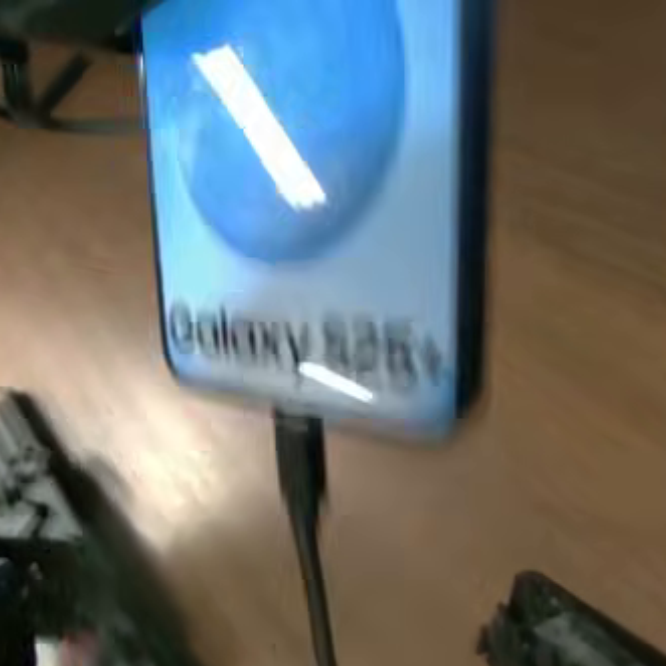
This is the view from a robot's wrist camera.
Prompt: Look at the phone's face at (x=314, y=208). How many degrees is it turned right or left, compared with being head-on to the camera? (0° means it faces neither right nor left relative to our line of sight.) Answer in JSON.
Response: {"direction": "left", "degrees": 37}

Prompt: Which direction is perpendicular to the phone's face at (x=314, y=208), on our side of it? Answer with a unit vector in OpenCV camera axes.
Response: x=-0.58, y=0.17, z=-0.80

